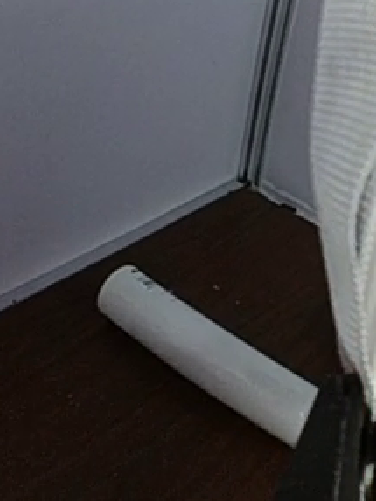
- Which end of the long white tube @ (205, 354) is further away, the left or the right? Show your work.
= Ends: left (106, 281); right (310, 420)
Axis, right to left (right, down, forward): [-0.75, -0.48, 0.46]
Result: Left.
